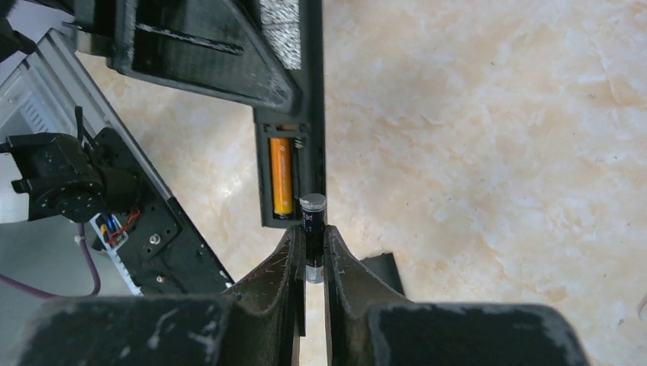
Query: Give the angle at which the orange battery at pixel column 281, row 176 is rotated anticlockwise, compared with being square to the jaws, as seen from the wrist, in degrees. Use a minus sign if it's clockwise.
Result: 1
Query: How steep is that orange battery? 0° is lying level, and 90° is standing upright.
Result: 16°
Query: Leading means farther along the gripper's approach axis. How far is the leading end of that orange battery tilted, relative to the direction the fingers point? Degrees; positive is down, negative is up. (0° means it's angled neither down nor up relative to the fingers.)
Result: -53
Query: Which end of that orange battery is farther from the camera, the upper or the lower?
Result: the lower end
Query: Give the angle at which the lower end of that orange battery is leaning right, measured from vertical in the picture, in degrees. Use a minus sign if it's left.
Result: 2
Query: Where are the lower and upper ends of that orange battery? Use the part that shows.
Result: column 283, row 215 and column 280, row 137
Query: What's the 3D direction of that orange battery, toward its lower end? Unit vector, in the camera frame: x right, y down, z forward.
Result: (0.00, 0.98, 0.21)
